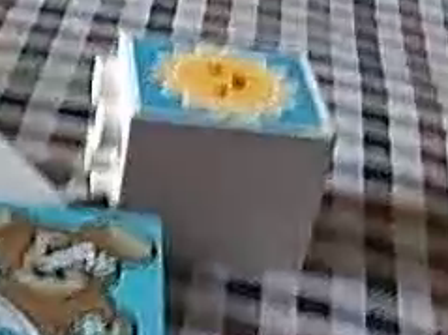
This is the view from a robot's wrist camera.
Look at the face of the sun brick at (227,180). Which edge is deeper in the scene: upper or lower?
lower
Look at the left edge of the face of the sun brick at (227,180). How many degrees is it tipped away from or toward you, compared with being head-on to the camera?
8 degrees toward
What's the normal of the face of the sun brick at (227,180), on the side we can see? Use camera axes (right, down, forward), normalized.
[0.11, 0.51, -0.85]
